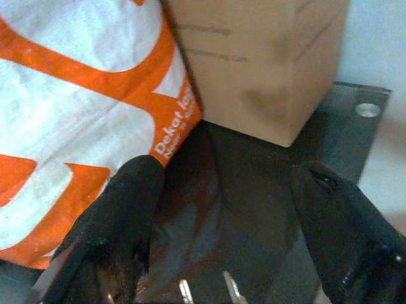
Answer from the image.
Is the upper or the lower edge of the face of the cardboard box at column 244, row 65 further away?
Lower

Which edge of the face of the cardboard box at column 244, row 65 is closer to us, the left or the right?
Right

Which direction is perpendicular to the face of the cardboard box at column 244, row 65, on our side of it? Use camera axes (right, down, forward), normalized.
(-0.59, 0.69, -0.41)

